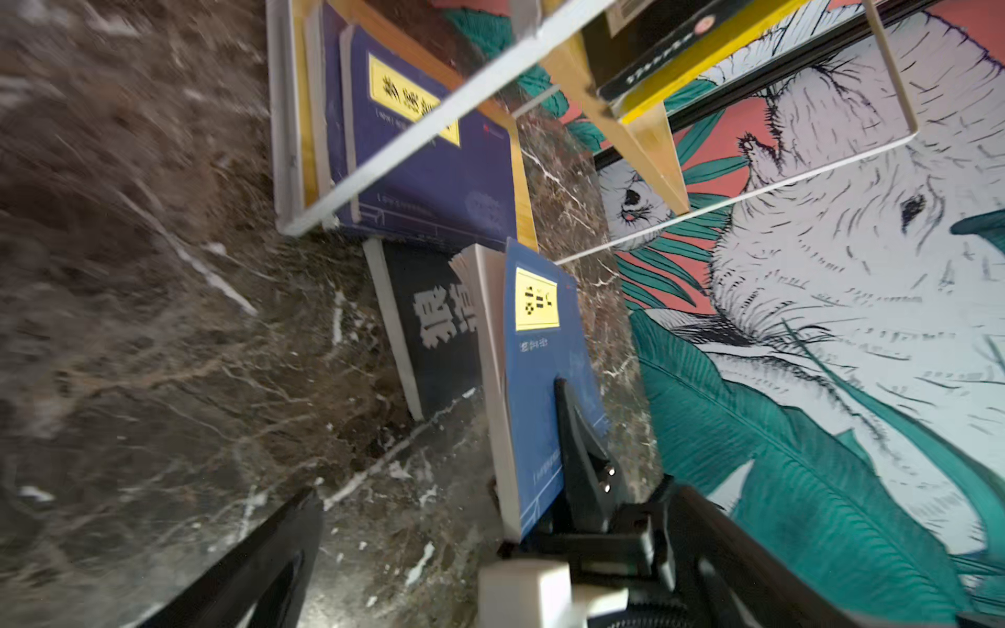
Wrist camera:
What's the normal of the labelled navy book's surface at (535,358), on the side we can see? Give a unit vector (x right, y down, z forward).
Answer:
x=0.88, y=-0.12, z=-0.47
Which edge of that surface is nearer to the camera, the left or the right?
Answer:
The left edge
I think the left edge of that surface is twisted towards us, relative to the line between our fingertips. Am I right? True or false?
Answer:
True
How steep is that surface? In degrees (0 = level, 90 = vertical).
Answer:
10°
